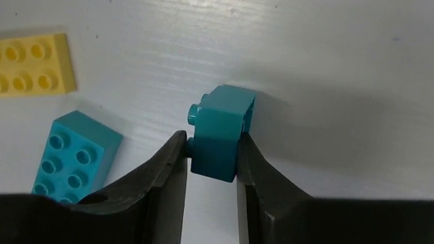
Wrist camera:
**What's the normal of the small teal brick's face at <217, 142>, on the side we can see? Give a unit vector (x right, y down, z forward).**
(-0.18, 0.28, -0.94)

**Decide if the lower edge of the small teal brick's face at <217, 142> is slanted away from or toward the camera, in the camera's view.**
Away

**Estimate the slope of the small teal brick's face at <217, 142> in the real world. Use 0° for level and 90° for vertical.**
3°

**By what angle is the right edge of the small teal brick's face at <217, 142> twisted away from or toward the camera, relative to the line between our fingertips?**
8° toward

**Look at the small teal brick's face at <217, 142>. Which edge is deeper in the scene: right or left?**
Left

